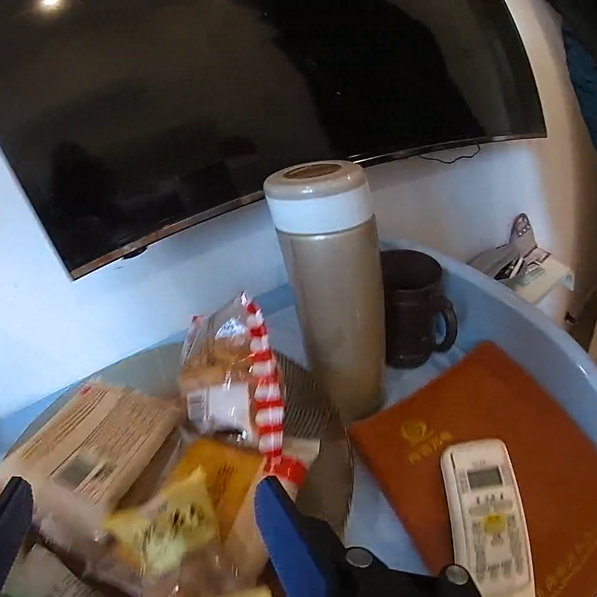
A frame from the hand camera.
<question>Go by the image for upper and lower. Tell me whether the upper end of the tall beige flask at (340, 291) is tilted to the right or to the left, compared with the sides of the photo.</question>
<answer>to the left</answer>
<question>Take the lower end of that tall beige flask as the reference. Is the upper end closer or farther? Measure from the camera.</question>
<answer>closer</answer>
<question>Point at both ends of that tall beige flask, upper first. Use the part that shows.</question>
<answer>(309, 162) and (353, 422)</answer>
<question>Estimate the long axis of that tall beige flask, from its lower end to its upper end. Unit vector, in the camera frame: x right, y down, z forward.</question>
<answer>(-0.19, -0.85, -0.48)</answer>
